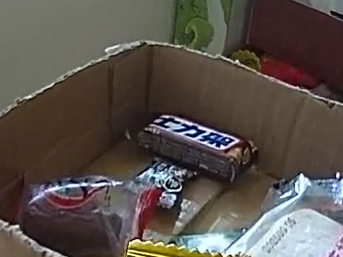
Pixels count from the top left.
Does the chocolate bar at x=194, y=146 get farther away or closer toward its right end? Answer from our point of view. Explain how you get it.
Ends: right x=251, y=165; left x=136, y=126
Axis, left to right (right, down, forward): [0.88, 0.29, -0.36]
Result: Closer.
